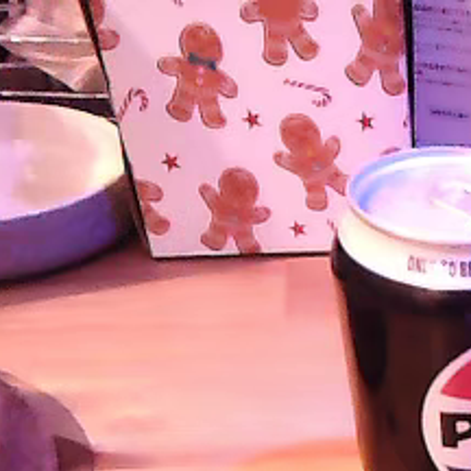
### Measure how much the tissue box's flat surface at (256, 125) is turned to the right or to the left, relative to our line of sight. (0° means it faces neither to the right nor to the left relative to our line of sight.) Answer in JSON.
{"direction": "left", "degrees": 3}

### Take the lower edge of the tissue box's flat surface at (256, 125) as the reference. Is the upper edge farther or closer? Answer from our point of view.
closer

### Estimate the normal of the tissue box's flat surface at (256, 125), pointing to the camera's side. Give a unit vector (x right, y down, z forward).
[-0.06, 0.45, -0.89]

